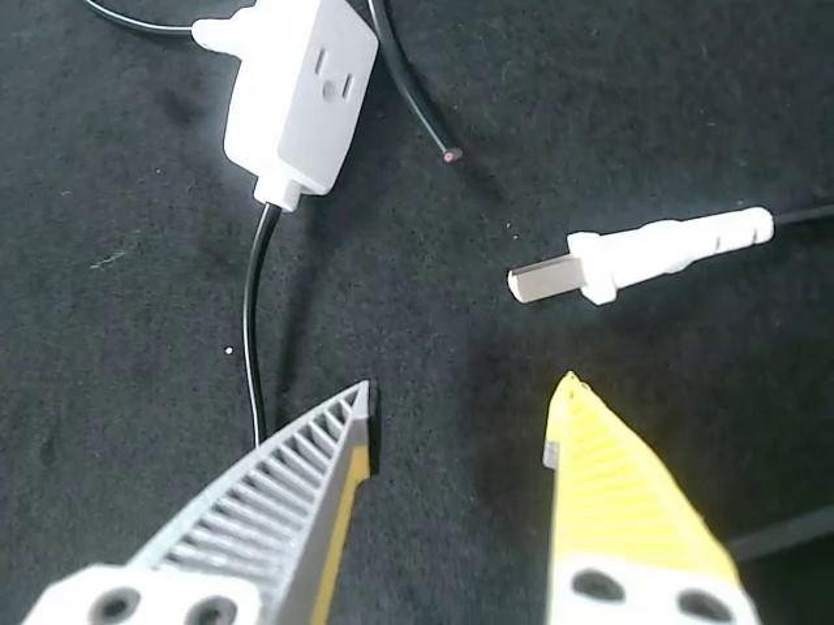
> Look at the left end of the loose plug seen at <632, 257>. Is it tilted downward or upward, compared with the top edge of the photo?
downward
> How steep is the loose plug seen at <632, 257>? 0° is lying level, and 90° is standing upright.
5°
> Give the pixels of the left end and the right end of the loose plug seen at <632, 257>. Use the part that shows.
<510, 291> and <776, 218>
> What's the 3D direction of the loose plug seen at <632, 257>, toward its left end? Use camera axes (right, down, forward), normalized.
[-0.95, 0.26, 0.19]
